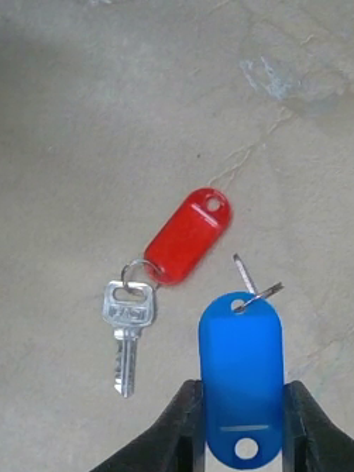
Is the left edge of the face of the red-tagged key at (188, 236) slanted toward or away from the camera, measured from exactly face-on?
Away from the camera
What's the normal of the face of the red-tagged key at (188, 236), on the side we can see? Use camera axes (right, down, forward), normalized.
[-0.18, -0.17, -0.97]
